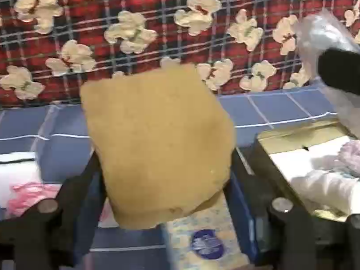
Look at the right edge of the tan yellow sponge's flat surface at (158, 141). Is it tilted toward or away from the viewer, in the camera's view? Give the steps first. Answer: Normal (right, down, forward): x=0.24, y=-0.46, z=-0.85
Result: away from the viewer
